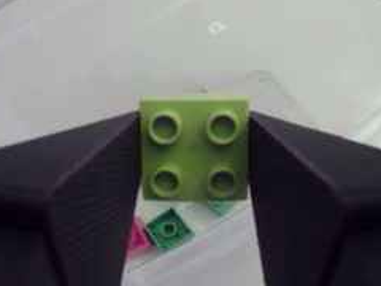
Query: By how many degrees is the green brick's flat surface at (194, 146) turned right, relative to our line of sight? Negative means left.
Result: 0
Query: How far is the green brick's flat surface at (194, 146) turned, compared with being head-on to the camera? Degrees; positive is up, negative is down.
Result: -16
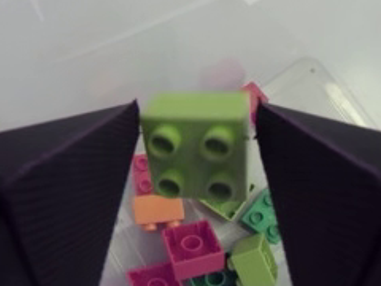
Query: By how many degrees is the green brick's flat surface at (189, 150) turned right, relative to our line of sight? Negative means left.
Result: -7
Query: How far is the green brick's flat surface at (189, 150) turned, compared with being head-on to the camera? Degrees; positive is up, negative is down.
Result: -34
